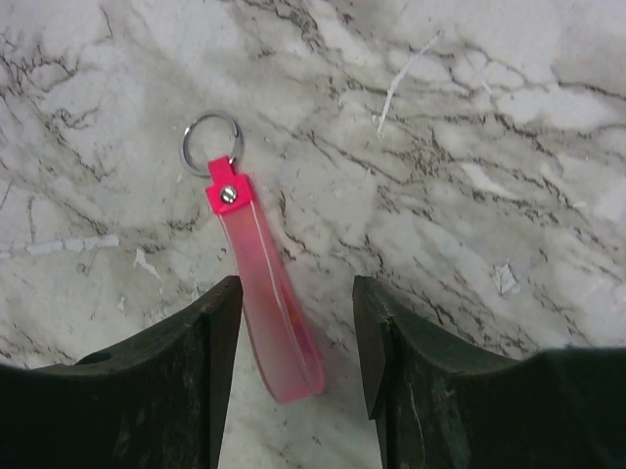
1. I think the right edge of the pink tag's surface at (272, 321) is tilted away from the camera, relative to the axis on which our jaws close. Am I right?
no
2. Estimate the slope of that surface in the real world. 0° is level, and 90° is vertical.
2 degrees
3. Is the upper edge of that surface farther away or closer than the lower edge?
closer
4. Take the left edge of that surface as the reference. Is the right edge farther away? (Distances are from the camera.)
no
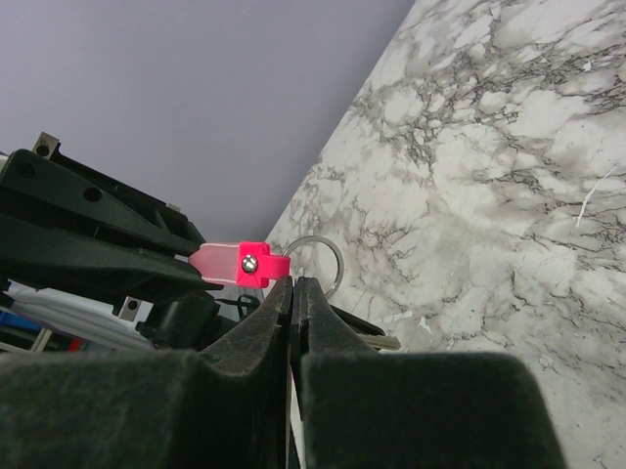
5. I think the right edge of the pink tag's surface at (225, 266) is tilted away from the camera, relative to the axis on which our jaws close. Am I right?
no
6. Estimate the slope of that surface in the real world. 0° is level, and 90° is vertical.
43 degrees
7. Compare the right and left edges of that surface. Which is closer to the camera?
right
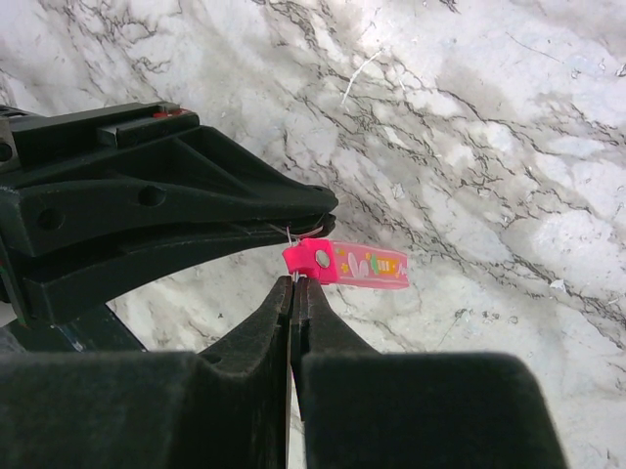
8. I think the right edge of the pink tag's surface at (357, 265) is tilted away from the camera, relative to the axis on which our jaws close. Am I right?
yes
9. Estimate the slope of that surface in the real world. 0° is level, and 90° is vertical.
66 degrees
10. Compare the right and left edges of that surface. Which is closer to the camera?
left
